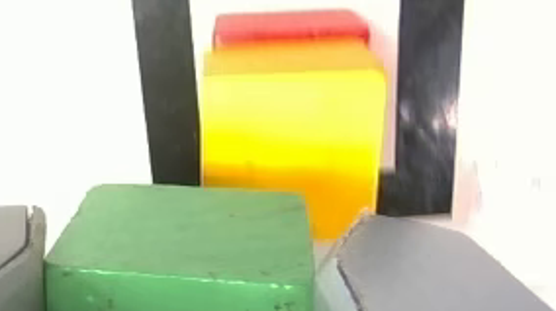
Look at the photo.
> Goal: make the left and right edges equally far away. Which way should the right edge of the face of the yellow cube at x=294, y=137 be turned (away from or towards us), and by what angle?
Turn it towards us by 2°
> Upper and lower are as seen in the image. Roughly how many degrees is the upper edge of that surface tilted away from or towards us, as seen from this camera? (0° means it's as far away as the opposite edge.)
Towards by 14°
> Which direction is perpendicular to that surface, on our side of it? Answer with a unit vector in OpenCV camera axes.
x=0.01, y=0.26, z=-0.96
